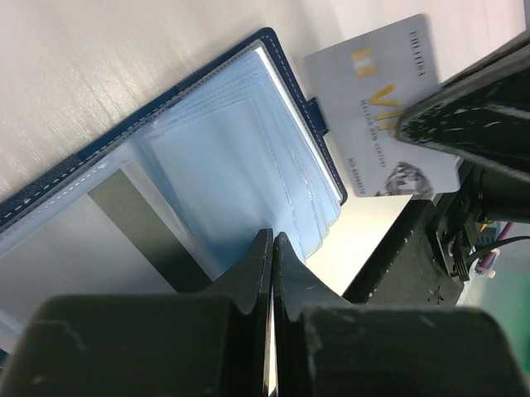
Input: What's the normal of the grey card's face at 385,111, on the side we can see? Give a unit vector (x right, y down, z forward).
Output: (-0.46, 0.61, -0.64)
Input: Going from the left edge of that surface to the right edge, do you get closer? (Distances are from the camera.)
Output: Yes.
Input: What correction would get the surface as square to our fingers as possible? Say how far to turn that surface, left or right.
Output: Turn it 26° right.
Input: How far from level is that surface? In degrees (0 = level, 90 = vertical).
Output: 76°.
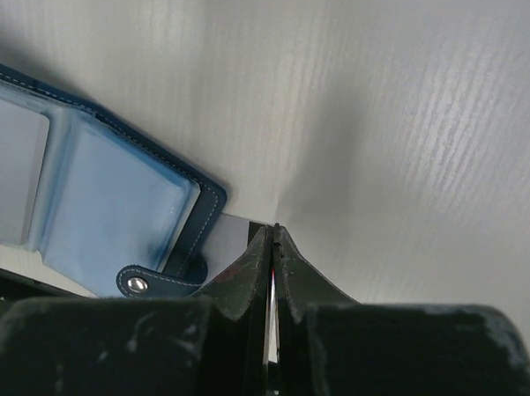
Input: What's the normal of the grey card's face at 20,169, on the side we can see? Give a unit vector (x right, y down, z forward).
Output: (0.05, 0.60, -0.80)
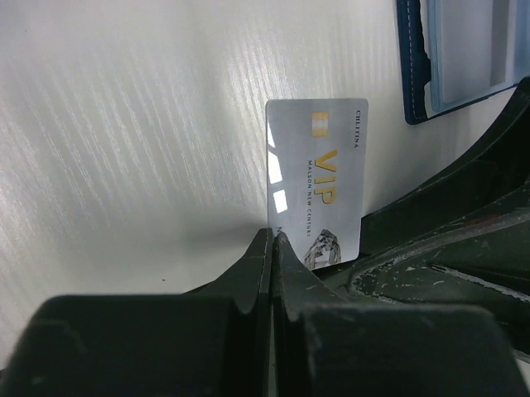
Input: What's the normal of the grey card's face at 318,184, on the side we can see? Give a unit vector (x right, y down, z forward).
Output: (0.40, 0.26, -0.88)
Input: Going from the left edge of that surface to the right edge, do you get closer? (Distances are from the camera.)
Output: No.
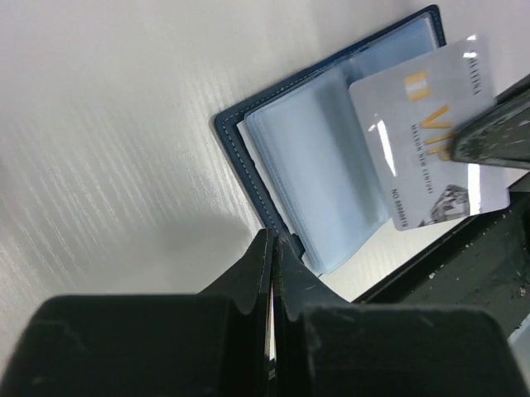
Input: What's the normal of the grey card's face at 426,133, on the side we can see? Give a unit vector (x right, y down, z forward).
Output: (-0.27, 0.46, -0.85)
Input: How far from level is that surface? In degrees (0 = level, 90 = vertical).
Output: 48°.
